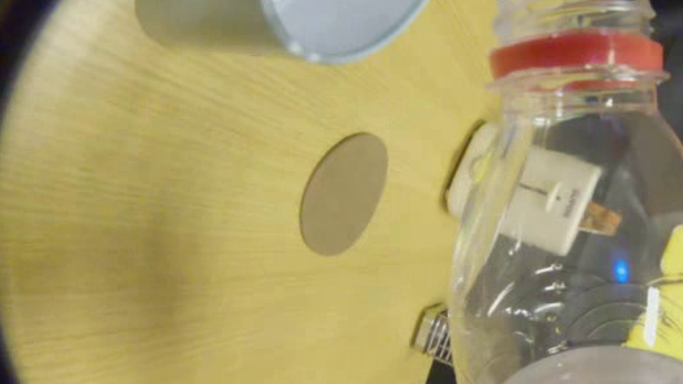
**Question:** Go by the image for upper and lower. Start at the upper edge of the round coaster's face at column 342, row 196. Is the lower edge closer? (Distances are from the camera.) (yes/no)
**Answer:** no

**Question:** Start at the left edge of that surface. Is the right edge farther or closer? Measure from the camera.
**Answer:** farther

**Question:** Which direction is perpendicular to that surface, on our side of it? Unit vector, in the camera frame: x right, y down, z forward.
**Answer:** x=0.74, y=0.27, z=-0.62

